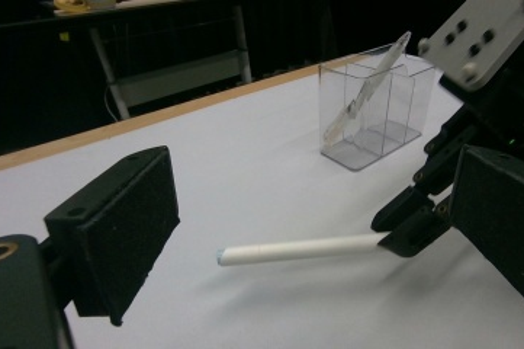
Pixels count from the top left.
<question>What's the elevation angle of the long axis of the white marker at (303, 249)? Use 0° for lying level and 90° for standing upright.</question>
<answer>1°.</answer>
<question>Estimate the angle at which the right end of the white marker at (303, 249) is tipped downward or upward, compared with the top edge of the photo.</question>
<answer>Up by 6°.</answer>
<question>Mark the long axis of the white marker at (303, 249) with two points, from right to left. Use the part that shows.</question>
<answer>(389, 241) and (217, 258)</answer>
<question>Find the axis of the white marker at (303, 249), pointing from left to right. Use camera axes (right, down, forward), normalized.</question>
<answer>x=0.99, y=-0.09, z=-0.09</answer>
